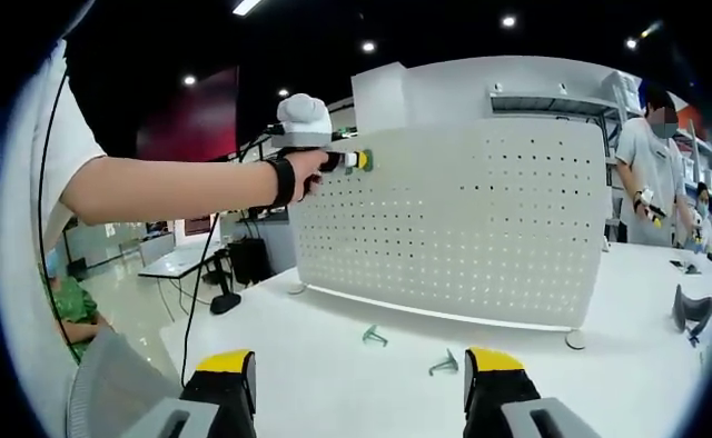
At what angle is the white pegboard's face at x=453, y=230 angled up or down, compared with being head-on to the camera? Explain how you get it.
Normal (right, down, forward): x=-0.57, y=0.19, z=-0.80
Result: down by 13 degrees
